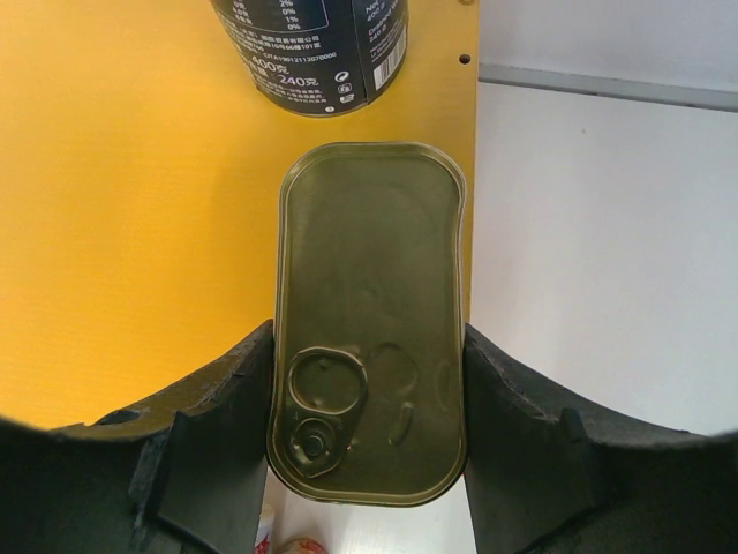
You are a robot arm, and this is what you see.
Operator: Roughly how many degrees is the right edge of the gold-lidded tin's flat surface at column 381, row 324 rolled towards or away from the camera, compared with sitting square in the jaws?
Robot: 5 degrees towards the camera
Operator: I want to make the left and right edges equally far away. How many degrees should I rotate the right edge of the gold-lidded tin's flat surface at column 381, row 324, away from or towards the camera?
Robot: Turn it 3 degrees away from the camera
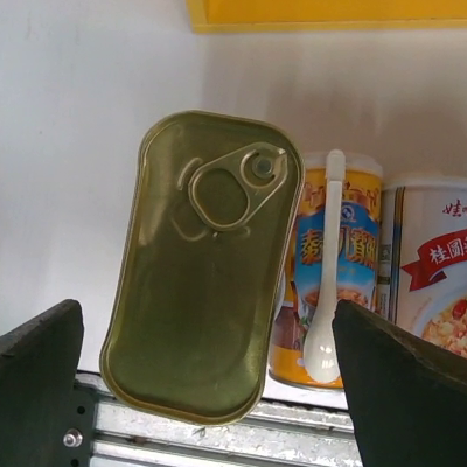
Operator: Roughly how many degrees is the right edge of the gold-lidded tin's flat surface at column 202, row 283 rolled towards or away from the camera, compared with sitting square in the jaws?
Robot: 6 degrees towards the camera
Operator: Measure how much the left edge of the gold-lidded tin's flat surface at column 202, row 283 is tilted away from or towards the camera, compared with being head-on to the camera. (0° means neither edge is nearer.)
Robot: 7 degrees away from the camera
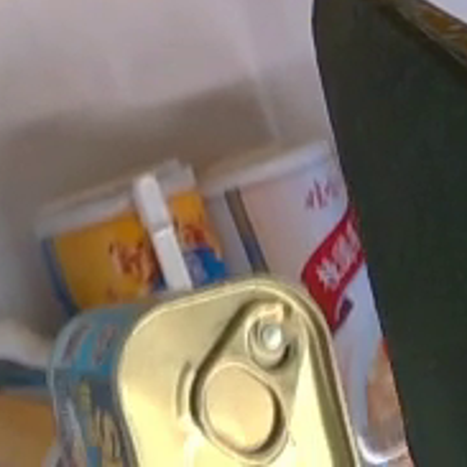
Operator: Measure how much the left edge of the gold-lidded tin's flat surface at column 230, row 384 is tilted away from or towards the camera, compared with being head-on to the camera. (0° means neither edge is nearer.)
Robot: 26 degrees towards the camera
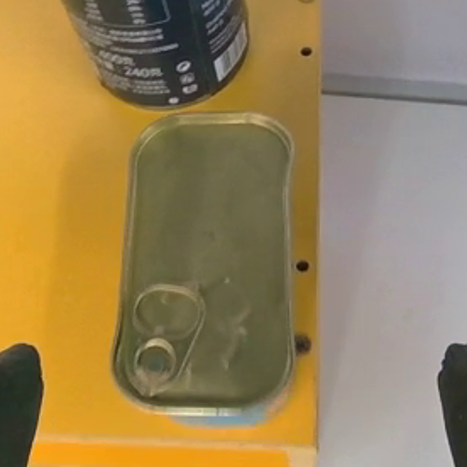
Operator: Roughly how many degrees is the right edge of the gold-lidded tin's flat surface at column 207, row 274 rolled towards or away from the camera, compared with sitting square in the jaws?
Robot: 6 degrees towards the camera
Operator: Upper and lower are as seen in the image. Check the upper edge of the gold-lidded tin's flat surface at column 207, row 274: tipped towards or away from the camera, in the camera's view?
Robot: Away from the camera
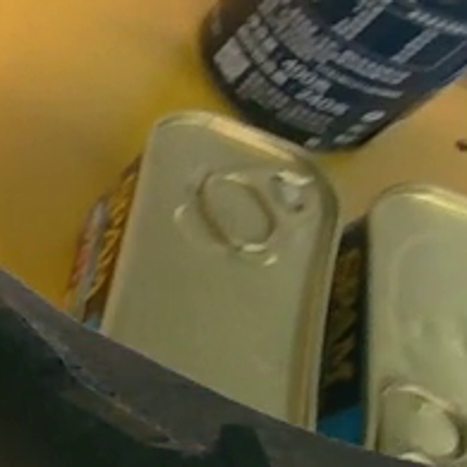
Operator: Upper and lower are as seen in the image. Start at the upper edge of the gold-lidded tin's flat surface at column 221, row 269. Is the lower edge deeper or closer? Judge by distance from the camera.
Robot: Closer
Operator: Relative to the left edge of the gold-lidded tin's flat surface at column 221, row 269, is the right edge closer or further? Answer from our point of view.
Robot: Further
